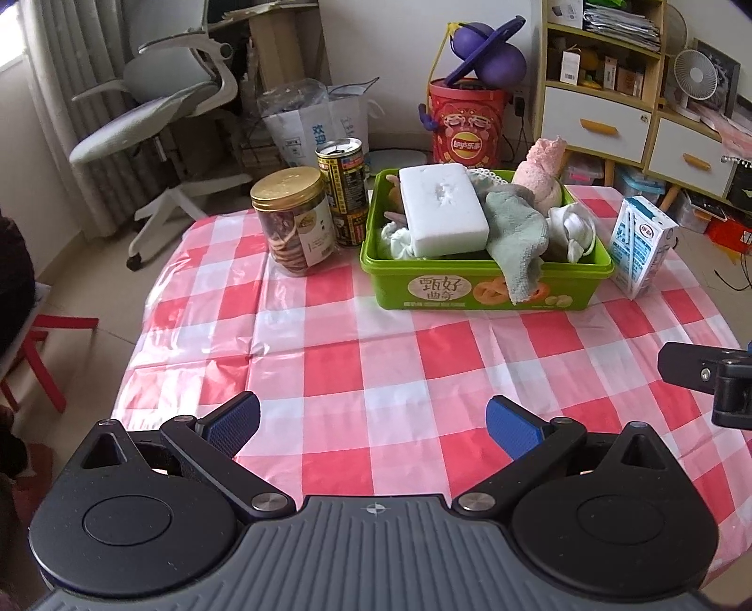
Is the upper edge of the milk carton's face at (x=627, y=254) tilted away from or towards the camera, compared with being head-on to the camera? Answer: towards
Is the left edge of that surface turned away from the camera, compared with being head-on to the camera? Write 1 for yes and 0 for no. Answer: 1
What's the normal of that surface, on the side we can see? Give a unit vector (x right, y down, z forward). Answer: x=-0.94, y=0.29, z=-0.17
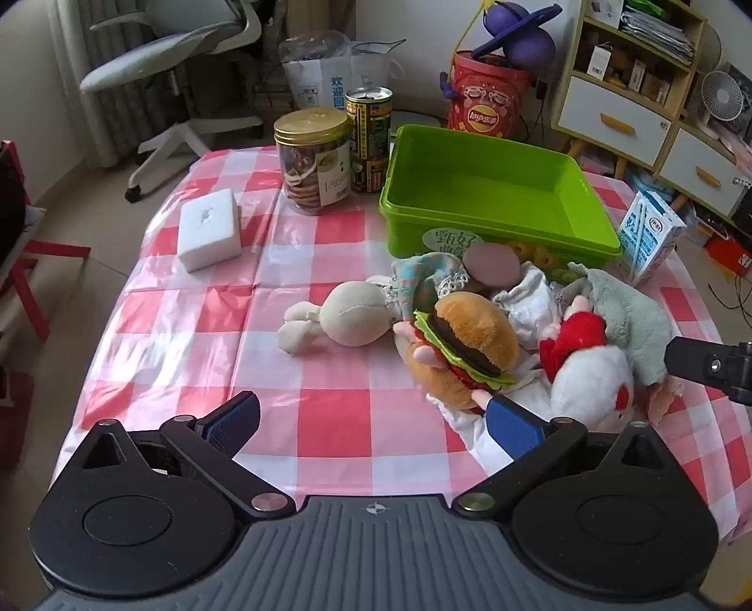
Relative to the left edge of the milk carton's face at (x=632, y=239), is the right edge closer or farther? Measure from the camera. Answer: closer
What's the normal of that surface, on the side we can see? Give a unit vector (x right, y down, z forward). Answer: x=-0.96, y=0.18, z=-0.20
